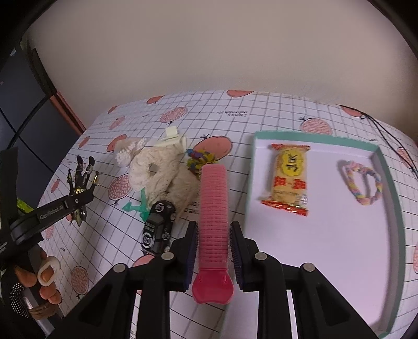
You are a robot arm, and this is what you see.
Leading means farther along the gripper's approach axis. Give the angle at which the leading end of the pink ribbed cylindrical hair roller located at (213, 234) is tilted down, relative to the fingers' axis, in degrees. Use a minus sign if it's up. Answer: -51
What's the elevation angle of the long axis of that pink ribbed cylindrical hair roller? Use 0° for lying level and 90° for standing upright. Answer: 8°
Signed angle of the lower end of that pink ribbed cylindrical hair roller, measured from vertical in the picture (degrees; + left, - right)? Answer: 0
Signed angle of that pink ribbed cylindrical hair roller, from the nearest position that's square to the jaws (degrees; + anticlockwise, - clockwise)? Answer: -1
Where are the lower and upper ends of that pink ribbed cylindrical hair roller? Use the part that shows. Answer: (212, 304) and (213, 163)
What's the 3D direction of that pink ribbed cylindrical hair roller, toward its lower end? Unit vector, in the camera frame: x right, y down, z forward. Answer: (-0.02, 0.87, -0.50)
